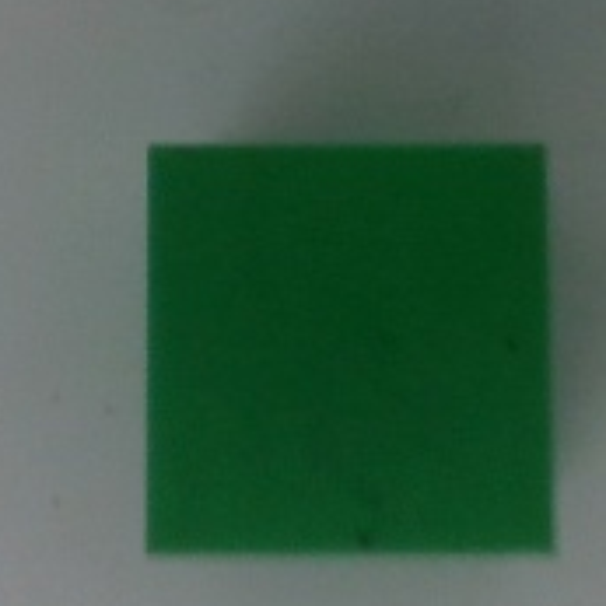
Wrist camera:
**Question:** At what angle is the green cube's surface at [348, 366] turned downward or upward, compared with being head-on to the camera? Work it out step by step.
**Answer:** Normal (right, down, forward): x=-0.01, y=-0.07, z=-1.00
Result: up by 2 deg

